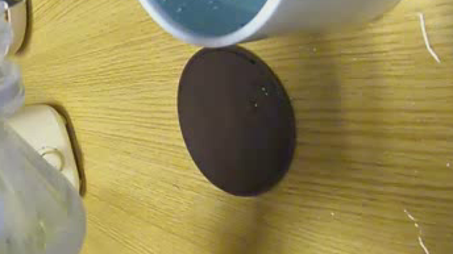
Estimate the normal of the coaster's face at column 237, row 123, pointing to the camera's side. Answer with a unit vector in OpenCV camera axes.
[-0.65, 0.25, -0.72]
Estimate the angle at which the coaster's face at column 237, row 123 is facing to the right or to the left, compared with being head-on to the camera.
left by 41 degrees
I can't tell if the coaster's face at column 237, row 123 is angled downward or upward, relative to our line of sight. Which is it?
down
